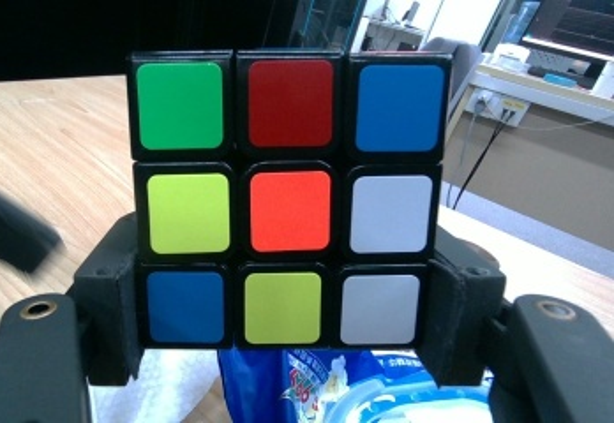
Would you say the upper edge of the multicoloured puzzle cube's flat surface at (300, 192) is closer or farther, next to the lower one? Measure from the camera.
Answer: Closer.
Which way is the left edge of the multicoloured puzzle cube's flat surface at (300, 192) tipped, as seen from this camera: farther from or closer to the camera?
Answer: Closer.
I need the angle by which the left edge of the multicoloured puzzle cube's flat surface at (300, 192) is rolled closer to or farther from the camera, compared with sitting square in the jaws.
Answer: 0 degrees.
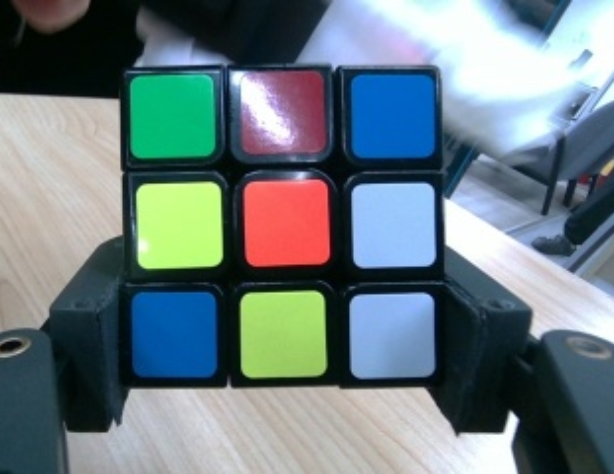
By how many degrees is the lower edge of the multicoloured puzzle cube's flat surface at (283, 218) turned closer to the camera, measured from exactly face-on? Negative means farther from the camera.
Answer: 0
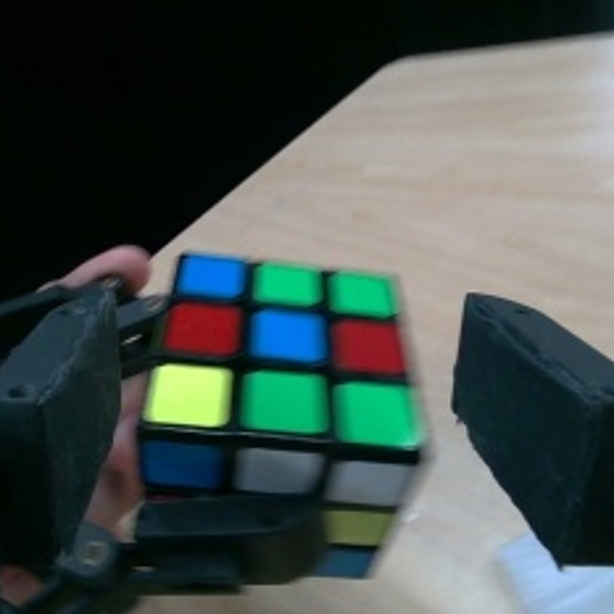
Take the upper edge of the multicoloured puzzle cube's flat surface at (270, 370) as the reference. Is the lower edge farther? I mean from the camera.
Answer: No.
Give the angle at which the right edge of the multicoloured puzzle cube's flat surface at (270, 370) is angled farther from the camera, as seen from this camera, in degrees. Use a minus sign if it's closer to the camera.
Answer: 7
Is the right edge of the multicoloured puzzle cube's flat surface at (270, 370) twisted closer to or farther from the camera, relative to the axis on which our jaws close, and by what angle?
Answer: Farther by 3 degrees.
